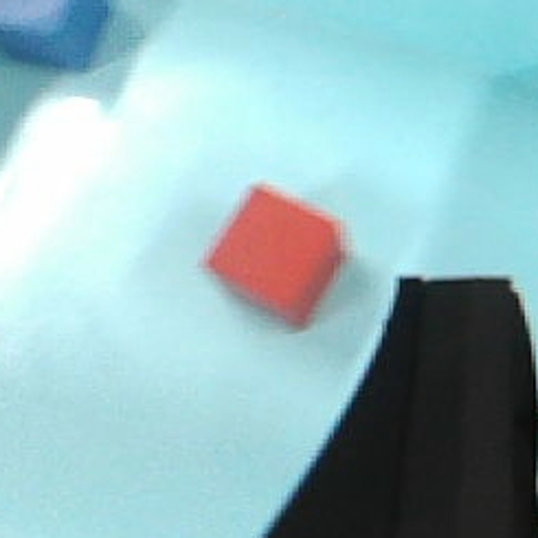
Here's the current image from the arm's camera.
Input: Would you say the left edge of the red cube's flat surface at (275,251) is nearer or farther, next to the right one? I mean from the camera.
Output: Farther
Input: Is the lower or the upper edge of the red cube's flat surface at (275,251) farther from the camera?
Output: Upper
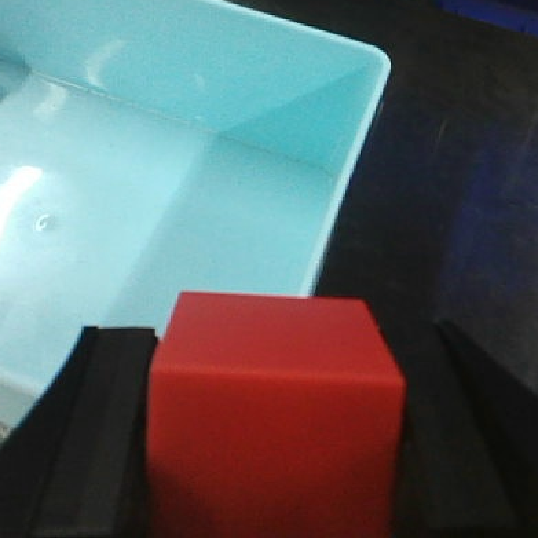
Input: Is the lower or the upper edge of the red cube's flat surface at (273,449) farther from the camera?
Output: Lower
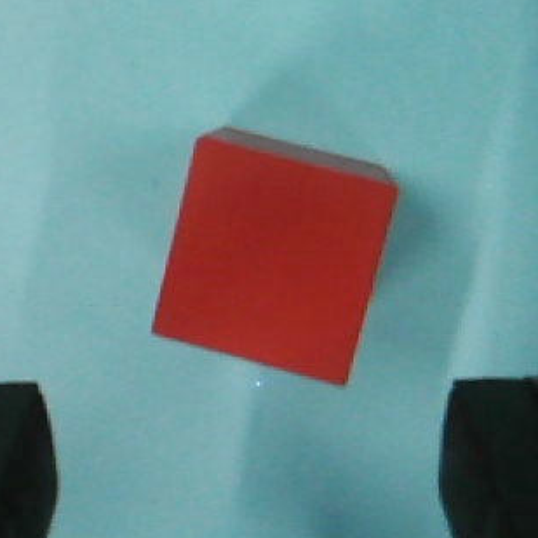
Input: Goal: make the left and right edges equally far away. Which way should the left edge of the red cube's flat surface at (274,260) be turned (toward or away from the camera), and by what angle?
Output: Turn it toward the camera by 4 deg
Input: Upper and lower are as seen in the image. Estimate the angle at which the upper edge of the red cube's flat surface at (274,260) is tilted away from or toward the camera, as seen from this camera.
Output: Toward by 11 deg
